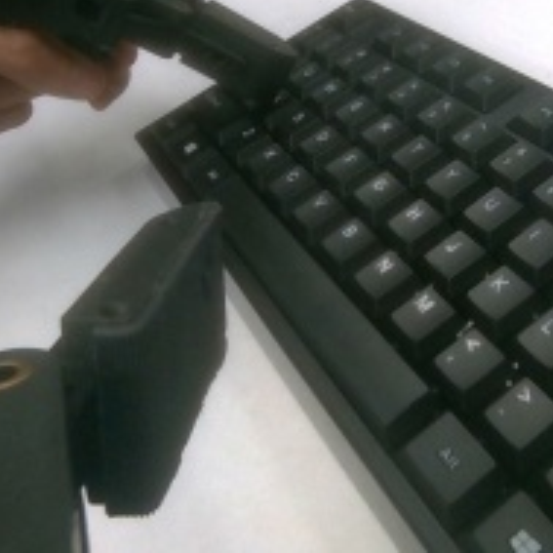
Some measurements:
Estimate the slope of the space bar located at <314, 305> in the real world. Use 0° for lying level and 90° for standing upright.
1°
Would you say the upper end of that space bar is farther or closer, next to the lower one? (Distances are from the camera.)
farther
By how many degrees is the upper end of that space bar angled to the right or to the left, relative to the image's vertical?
left by 39°
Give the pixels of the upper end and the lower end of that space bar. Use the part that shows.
<216, 186> and <415, 429>
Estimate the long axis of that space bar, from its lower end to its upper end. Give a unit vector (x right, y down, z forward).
(-0.45, -0.57, 0.69)
